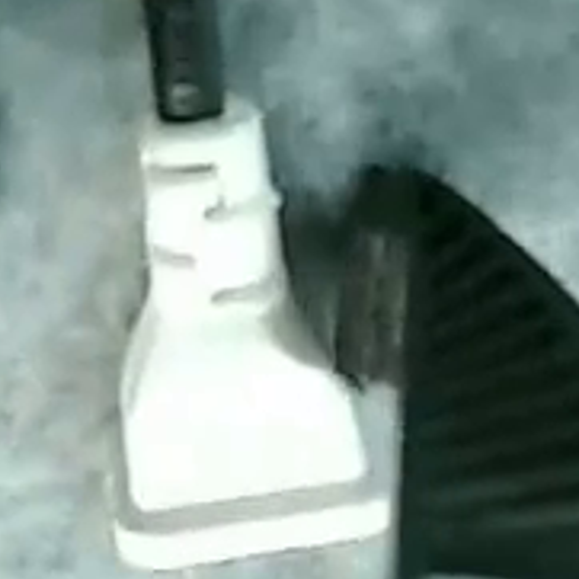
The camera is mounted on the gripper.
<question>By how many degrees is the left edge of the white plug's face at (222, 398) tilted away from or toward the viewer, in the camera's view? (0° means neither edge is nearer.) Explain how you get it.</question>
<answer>Normal (right, down, forward): [0.12, 0.62, -0.78]
Result: toward the viewer by 6 degrees</answer>
